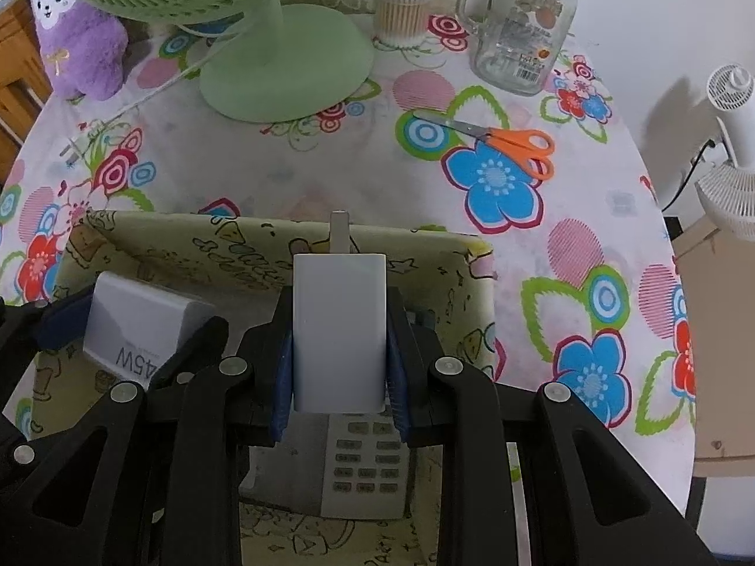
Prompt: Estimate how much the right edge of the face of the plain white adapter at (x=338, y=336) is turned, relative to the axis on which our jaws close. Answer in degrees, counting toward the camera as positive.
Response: 4

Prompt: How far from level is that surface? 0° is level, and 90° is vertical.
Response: 14°

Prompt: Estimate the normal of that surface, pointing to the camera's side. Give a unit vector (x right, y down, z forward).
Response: x=0.04, y=-0.04, z=-1.00

